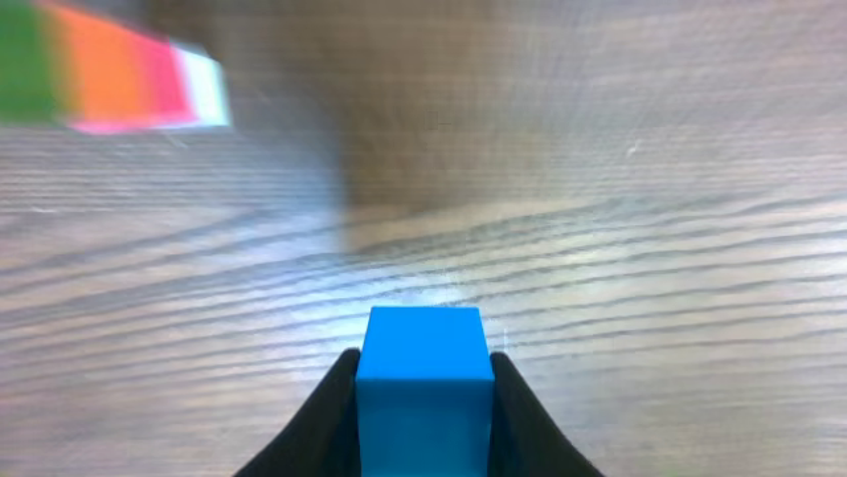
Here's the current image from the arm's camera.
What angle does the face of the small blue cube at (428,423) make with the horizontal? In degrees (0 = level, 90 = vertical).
4 degrees
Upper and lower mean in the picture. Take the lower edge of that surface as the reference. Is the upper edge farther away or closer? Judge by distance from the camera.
closer
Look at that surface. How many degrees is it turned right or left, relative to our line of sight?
3 degrees right
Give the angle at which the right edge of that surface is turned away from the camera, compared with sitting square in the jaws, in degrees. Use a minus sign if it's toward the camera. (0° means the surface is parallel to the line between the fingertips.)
7
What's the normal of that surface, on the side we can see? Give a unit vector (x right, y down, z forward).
(0.04, 0.23, -0.97)
